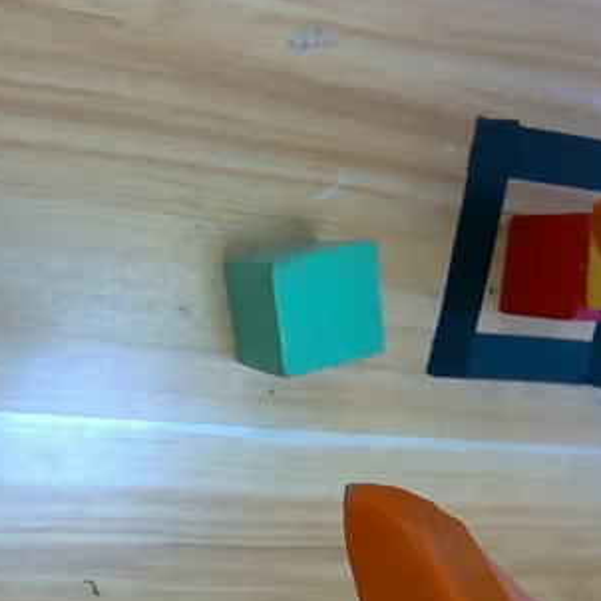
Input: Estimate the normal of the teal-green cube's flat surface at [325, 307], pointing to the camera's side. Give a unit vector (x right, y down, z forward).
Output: [0.47, 0.06, -0.88]
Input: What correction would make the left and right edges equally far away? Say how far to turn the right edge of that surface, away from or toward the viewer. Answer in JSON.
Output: {"turn": "toward", "degrees": 30}
